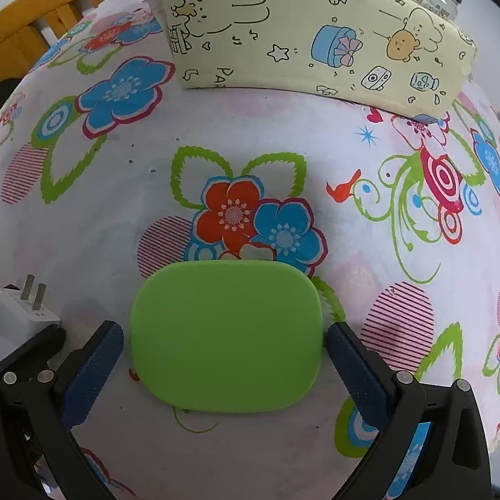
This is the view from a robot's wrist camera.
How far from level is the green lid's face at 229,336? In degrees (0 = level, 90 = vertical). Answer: 1 degree
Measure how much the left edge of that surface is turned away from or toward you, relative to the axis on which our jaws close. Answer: 3 degrees away from me
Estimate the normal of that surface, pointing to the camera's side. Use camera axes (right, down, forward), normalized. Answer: [0.06, -0.19, -0.98]
